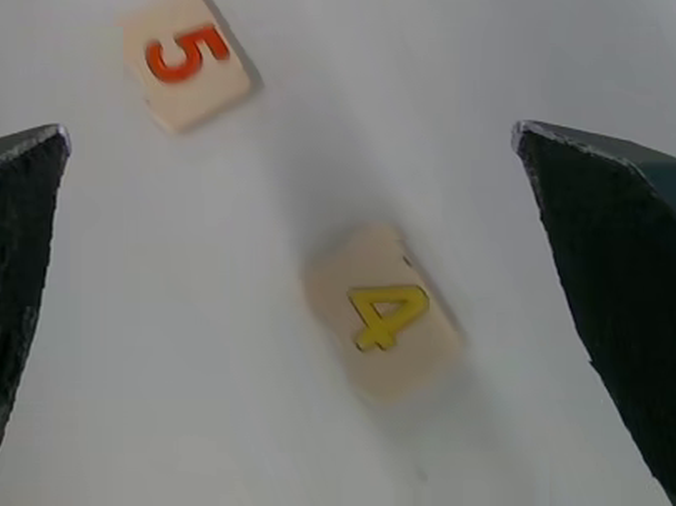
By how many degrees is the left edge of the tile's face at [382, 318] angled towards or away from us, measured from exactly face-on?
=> Towards us by 13°
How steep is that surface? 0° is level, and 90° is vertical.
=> 1°
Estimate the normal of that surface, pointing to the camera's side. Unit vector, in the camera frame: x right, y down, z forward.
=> (0.17, -0.08, -0.98)
